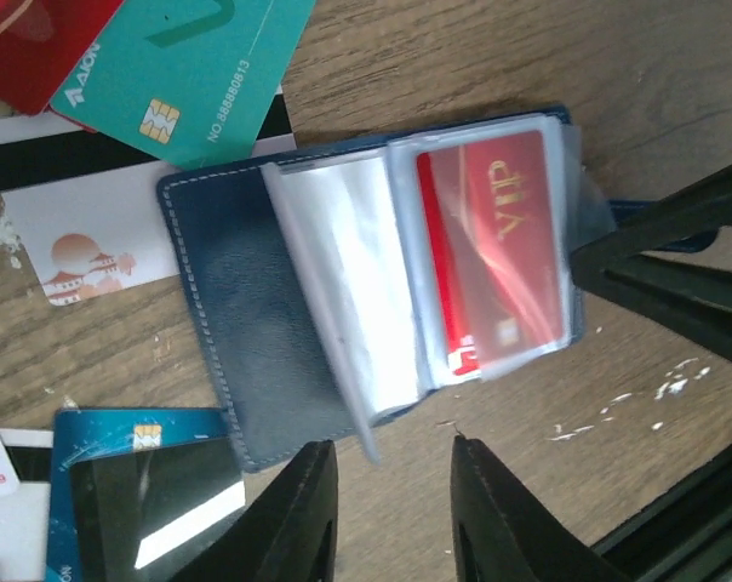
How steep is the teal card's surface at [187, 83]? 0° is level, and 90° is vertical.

1°

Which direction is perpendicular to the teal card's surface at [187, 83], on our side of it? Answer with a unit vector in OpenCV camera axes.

(0.33, 0.21, -0.92)

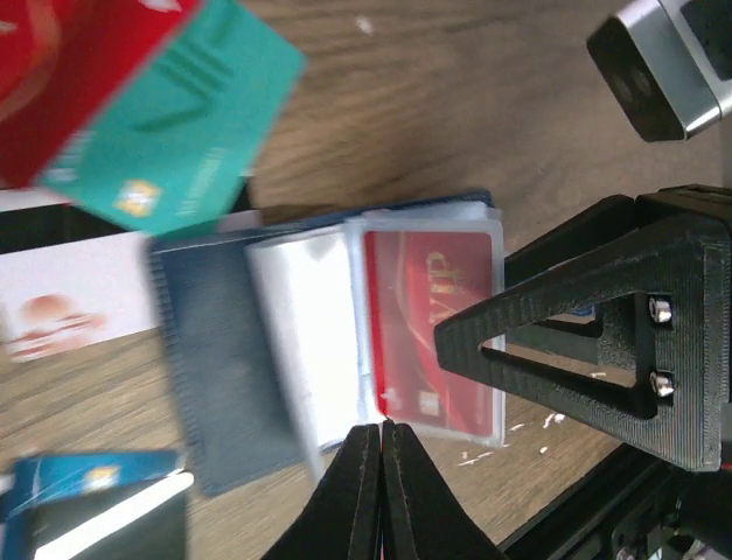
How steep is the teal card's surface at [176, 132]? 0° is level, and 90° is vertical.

2°

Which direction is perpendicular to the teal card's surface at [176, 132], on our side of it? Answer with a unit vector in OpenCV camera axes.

(0.49, 0.21, -0.84)

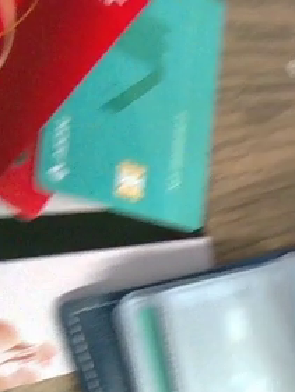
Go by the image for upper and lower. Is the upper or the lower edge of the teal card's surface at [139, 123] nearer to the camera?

the lower edge

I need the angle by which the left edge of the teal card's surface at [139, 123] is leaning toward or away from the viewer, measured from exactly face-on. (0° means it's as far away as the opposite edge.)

toward the viewer by 28°

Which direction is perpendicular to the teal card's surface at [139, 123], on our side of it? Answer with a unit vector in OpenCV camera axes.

(0.46, -0.13, -0.88)

